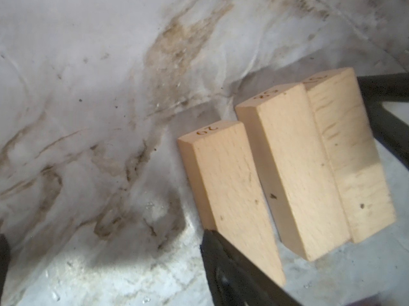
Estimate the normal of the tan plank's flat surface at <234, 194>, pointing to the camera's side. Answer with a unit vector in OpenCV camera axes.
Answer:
x=0.52, y=0.16, z=-0.84
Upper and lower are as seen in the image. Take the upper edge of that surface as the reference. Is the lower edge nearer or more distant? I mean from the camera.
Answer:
More distant.
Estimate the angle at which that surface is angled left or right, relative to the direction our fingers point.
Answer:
Right by 7°.
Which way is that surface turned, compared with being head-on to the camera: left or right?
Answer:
Right.
